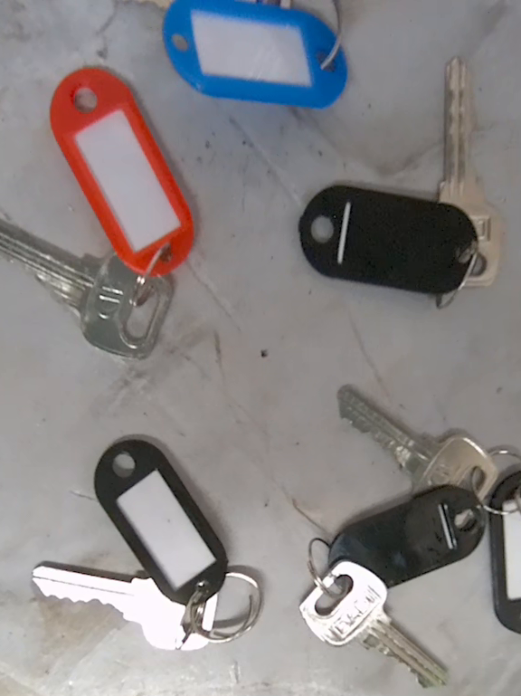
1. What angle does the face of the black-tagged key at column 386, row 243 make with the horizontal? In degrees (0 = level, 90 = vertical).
6 deg
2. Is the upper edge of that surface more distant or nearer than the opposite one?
More distant
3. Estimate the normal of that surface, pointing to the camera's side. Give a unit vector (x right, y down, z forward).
[0.00, -0.11, -0.99]
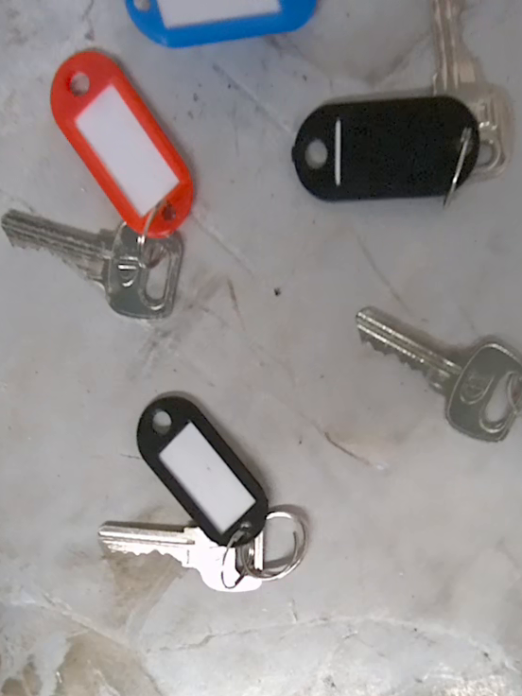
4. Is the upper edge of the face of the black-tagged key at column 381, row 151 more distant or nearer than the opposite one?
More distant
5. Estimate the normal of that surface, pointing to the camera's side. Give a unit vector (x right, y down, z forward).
[-0.26, -0.08, -0.96]
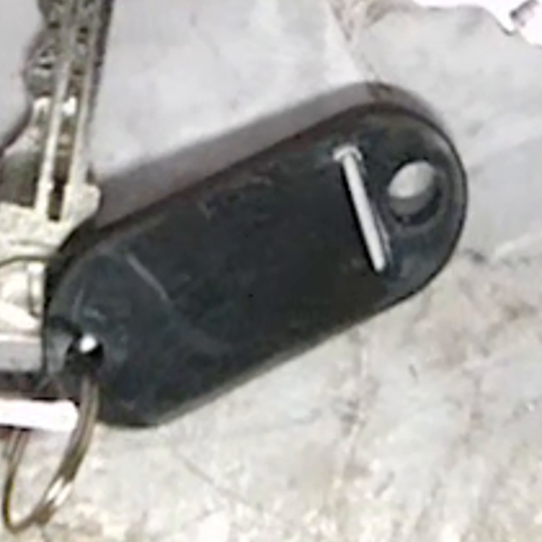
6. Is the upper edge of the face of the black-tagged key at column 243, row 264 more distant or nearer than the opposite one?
Nearer
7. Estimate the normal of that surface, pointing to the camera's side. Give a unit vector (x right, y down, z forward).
[0.28, 0.33, -0.90]
